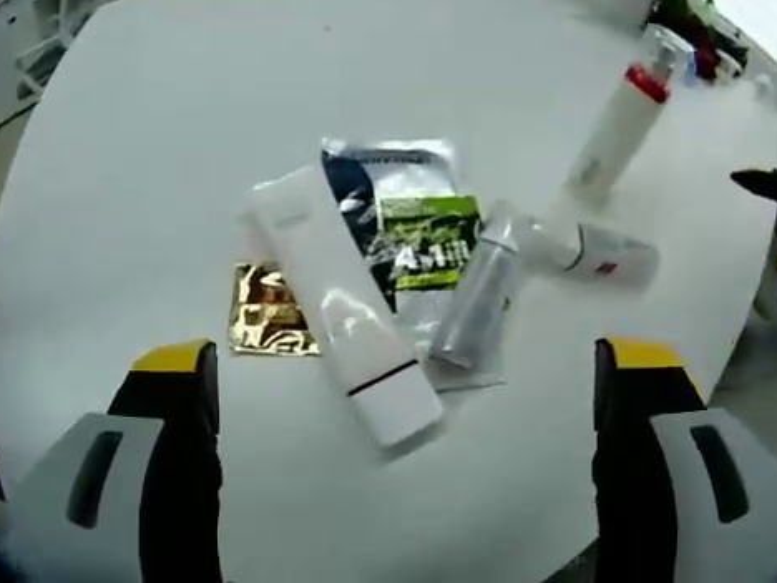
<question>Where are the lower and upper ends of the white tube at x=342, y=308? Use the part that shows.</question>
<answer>x=410, y=436 and x=283, y=175</answer>
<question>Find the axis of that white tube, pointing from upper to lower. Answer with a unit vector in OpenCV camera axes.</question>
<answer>[0.46, 0.83, -0.33]</answer>
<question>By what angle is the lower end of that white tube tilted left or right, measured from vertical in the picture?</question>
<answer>26 deg right</answer>
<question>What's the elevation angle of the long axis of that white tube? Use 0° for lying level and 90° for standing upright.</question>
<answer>0 deg</answer>
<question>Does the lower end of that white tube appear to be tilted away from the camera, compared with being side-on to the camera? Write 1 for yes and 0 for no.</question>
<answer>0</answer>
